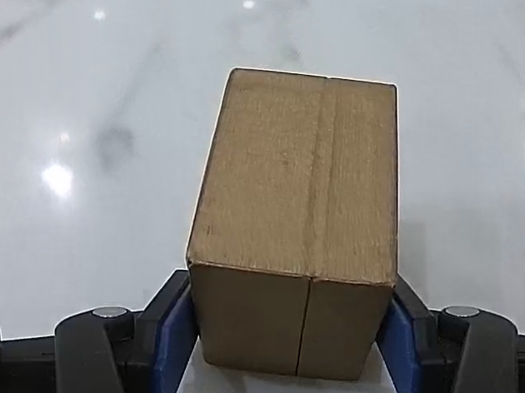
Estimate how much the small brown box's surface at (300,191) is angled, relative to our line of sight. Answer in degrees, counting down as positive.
-35
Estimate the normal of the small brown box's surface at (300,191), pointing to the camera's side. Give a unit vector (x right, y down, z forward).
[0.02, -0.57, -0.82]
